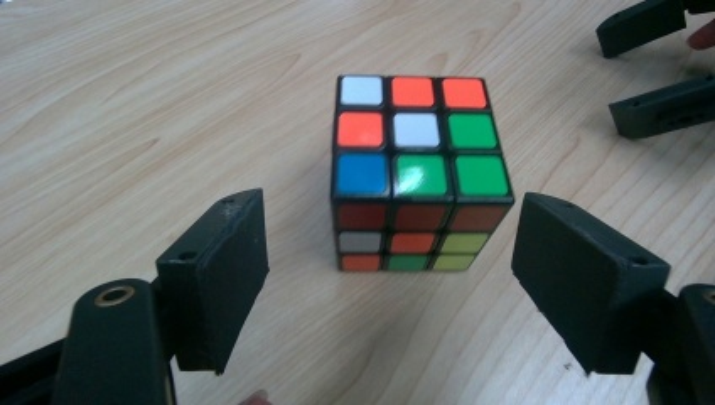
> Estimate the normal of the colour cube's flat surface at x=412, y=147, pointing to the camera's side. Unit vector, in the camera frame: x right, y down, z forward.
[0.02, -0.51, -0.86]
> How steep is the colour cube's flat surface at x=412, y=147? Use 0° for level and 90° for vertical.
1 degree.
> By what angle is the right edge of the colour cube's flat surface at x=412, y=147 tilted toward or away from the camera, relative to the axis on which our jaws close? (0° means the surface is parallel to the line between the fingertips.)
Away by 1 degree.
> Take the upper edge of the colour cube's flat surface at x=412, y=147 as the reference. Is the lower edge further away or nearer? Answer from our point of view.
Nearer.
